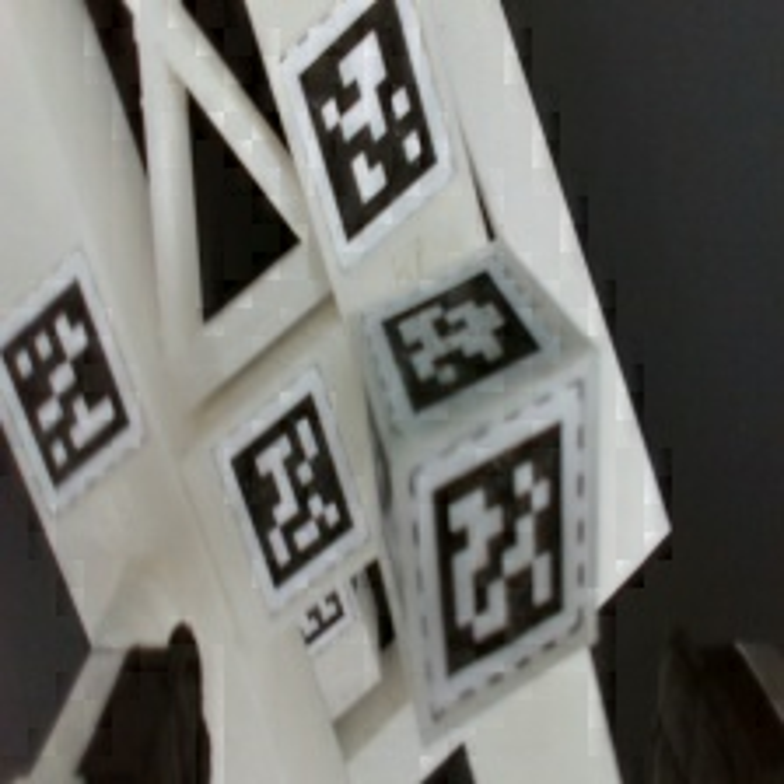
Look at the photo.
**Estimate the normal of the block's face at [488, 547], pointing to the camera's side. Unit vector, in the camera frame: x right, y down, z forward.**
x=0.25, y=0.41, z=-0.88

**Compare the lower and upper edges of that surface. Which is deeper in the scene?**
Lower

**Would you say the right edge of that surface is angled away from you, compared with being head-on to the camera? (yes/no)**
Yes

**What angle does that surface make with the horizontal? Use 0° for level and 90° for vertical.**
16°

